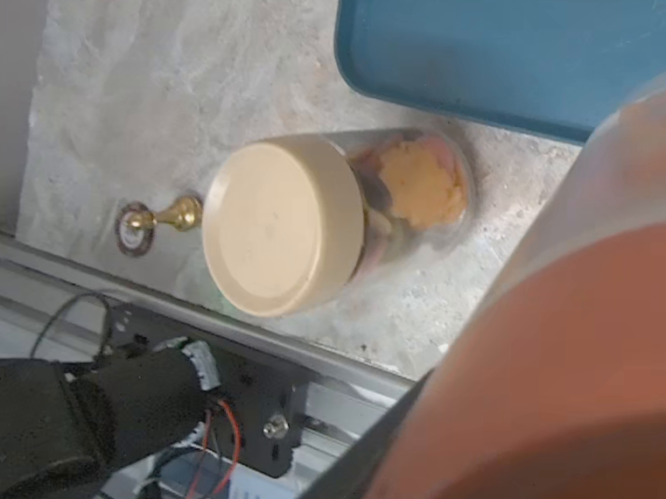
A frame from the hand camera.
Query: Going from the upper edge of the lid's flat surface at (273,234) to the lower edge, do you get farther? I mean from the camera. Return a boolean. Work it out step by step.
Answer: Normal (right, down, forward): x=-0.74, y=0.18, z=-0.65
Result: true
